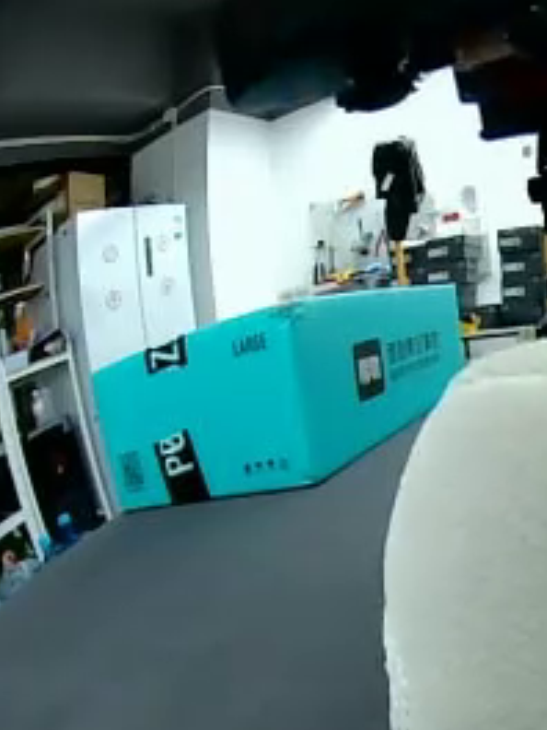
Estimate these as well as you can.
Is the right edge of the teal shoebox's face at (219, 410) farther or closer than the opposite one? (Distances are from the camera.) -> closer
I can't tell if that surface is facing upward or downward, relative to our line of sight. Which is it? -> downward
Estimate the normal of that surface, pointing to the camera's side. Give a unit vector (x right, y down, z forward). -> [-0.57, 0.17, -0.80]
